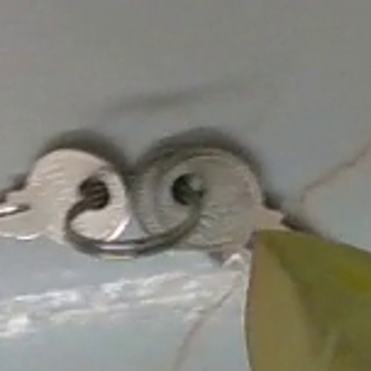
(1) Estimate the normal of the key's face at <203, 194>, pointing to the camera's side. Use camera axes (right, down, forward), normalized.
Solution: x=-0.08, y=0.48, z=-0.87
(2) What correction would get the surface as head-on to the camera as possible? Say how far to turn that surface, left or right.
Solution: Turn it right by 4°
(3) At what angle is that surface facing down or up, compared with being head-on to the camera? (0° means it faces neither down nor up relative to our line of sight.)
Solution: Down by 29°
